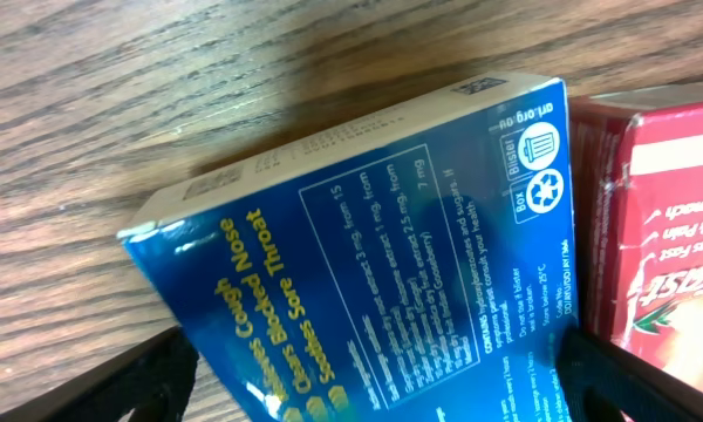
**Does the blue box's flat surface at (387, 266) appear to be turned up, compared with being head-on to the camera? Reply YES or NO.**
NO

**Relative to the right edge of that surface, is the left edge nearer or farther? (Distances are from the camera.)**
nearer

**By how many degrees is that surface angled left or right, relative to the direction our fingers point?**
right by 11 degrees

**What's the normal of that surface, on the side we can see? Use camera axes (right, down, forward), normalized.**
x=0.14, y=0.33, z=-0.93

